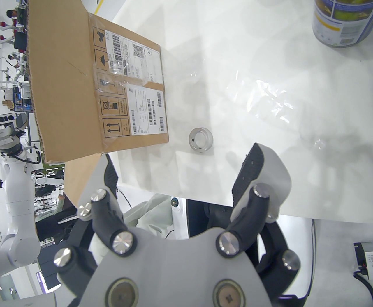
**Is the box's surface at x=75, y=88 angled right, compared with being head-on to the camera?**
yes

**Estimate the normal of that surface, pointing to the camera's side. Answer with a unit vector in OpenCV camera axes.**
[1.00, -0.05, -0.08]

